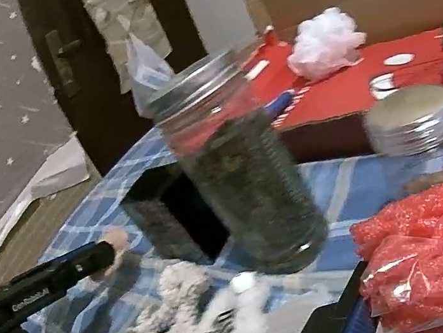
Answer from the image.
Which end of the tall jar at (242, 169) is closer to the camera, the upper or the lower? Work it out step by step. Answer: Ends: upper (186, 69); lower (308, 264)
Axis, lower to upper (right, down, forward): (-0.53, -0.77, -0.35)
Result: upper
